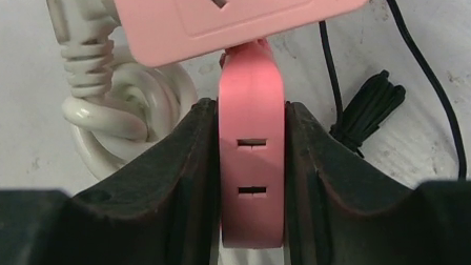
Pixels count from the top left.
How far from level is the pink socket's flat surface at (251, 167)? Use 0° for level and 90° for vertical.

32 deg

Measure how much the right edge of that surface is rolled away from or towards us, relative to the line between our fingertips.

0 deg

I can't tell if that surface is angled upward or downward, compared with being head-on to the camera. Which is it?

Down

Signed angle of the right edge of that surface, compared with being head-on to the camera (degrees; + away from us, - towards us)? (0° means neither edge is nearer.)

0

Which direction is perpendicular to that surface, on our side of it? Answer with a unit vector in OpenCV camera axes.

(-0.04, 0.31, -0.95)

